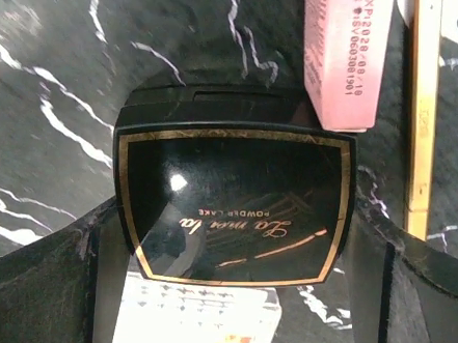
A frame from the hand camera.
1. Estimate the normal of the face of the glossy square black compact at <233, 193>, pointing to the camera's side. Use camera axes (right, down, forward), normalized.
x=-0.03, y=0.57, z=-0.82
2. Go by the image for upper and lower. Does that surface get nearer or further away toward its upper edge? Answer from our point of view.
nearer
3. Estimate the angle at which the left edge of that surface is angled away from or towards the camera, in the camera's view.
away by 1°
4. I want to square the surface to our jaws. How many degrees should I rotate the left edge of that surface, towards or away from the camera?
turn it away from the camera by 1°
